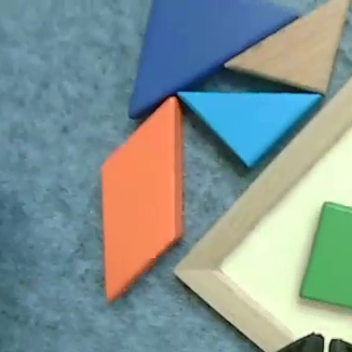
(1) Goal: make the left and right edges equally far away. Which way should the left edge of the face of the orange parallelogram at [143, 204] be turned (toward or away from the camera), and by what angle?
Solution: turn it 23° toward the camera
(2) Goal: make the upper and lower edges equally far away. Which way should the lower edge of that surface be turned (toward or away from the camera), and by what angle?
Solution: turn it 3° toward the camera
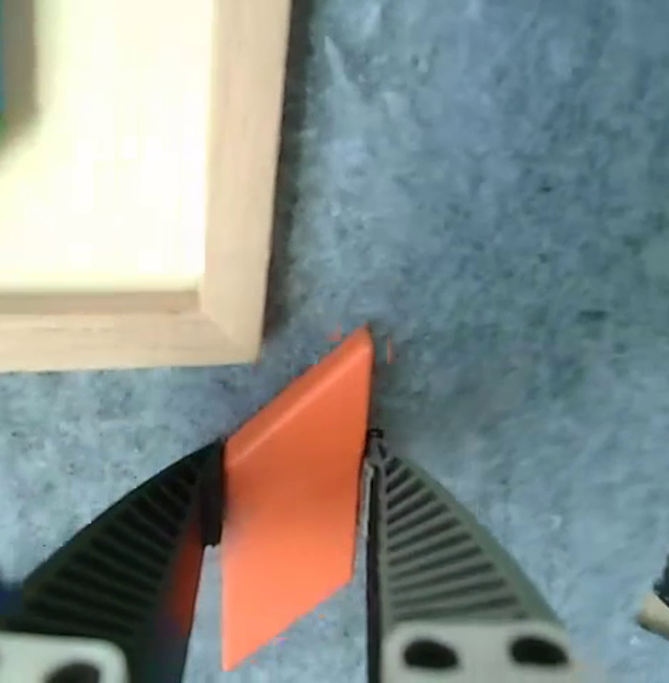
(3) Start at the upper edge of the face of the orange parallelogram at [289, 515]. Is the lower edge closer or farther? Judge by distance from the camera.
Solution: farther
